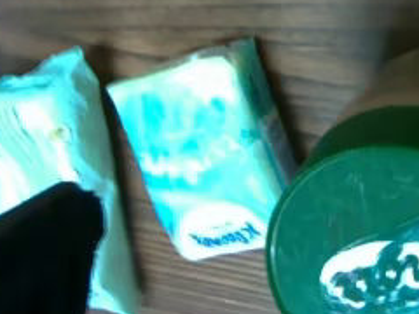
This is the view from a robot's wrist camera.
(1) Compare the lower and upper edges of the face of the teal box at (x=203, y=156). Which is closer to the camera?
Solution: upper
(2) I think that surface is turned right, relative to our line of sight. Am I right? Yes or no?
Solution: no
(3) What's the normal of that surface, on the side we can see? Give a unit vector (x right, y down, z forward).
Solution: x=-0.44, y=0.37, z=-0.82
